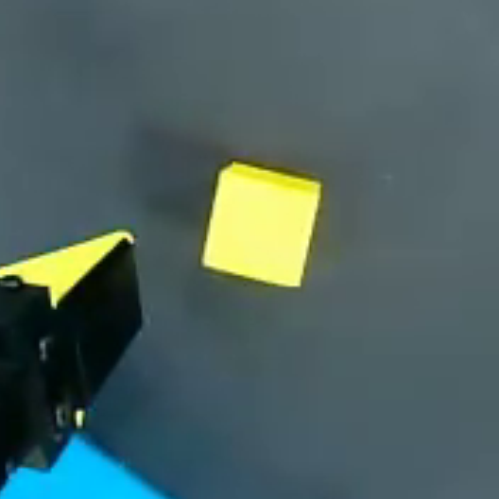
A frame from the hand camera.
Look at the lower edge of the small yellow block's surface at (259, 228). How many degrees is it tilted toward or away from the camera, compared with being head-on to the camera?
13 deg away.
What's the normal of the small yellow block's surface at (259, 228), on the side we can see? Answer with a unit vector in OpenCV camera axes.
x=-0.05, y=0.26, z=-0.97
